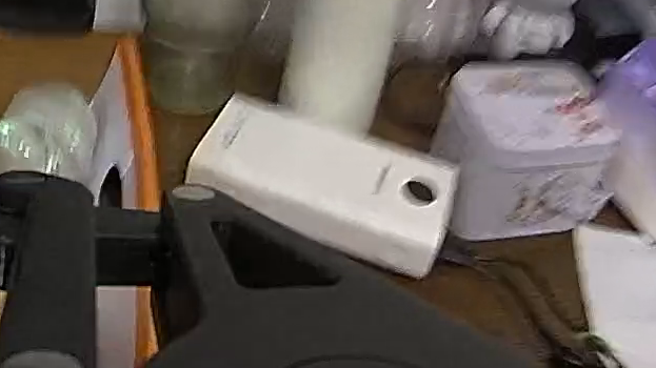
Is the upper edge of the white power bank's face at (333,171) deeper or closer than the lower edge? deeper
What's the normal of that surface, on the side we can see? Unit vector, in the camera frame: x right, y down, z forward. x=0.21, y=-0.70, z=-0.68
